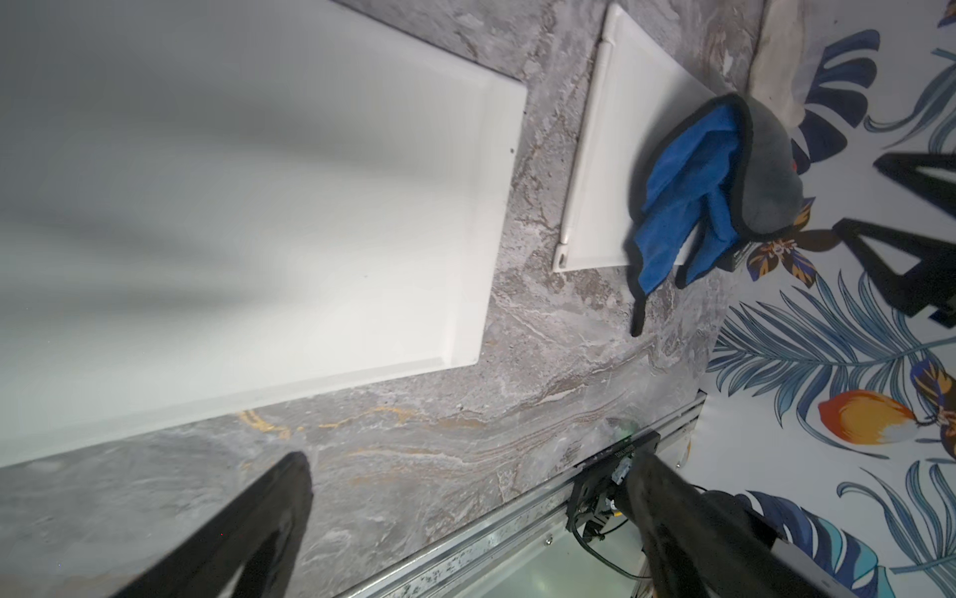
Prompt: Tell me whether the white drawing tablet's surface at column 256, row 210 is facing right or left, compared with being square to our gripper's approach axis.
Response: Right

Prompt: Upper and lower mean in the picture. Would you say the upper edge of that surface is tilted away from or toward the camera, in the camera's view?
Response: Toward

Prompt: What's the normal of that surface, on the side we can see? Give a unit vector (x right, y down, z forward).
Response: x=0.60, y=0.34, z=-0.73

